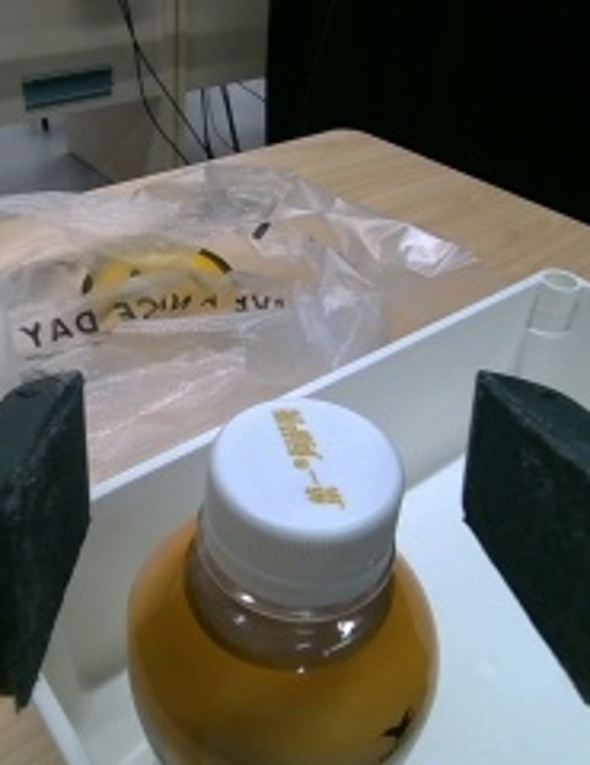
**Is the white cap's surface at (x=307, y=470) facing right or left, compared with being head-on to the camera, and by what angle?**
right by 10°

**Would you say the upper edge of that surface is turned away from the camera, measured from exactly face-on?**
yes

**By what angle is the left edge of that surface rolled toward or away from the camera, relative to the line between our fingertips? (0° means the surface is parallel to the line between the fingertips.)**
toward by 2°

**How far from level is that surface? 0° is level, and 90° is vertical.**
4°

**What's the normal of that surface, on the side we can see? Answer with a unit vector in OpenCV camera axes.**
x=0.12, y=-0.73, z=-0.67

